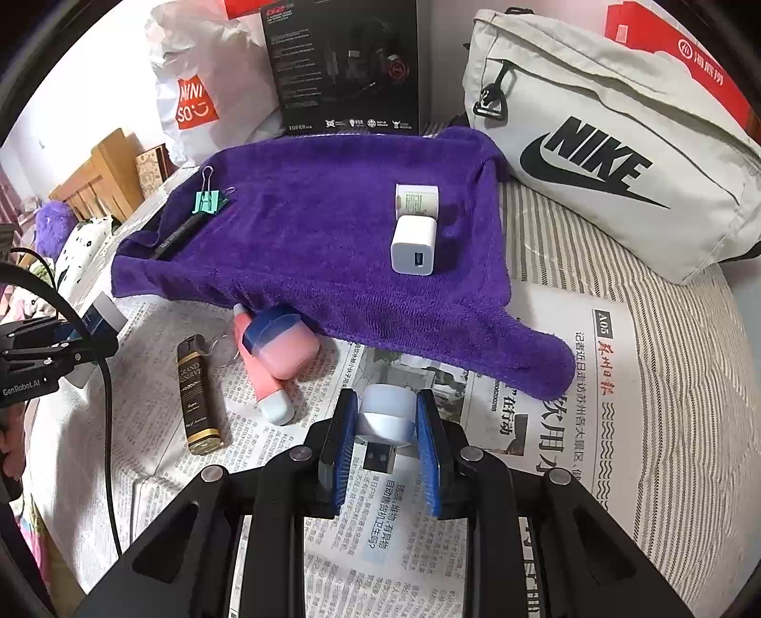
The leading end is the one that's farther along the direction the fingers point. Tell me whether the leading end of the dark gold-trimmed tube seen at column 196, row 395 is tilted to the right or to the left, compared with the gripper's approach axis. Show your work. Ends: upper column 192, row 334; lower column 205, row 455
Axis, lower to upper (right, down, forward): [-0.42, -0.70, 0.58]
Fingers: [0.02, -0.21, 0.98]
Result: left
